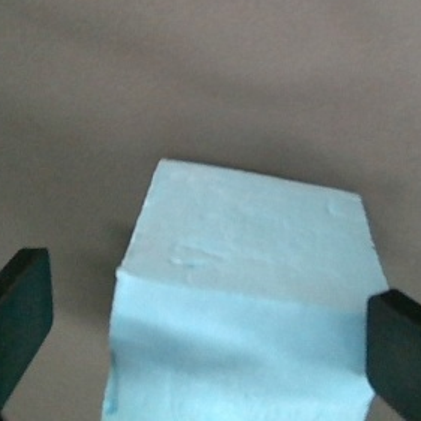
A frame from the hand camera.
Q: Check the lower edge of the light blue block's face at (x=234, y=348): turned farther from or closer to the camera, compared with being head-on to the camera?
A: Farther
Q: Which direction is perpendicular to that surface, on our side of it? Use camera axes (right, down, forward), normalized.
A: (-0.01, 0.40, -0.92)
